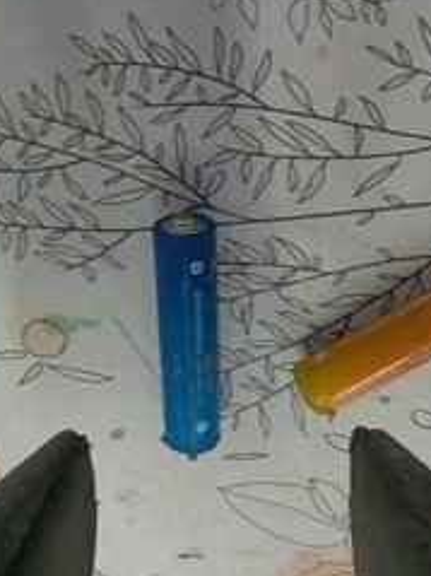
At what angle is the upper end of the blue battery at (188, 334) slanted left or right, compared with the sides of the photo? Left by 2 degrees.
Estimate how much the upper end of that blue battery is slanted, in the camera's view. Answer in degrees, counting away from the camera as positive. -30
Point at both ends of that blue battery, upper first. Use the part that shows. (184, 213) and (193, 456)
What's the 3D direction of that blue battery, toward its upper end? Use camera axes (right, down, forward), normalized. [-0.02, -0.89, -0.46]
